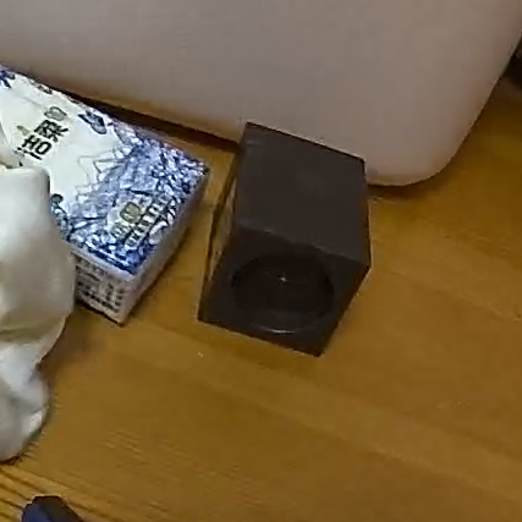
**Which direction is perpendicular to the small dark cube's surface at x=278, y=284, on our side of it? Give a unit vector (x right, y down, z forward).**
[-0.04, 0.67, -0.74]

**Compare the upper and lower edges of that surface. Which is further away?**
lower

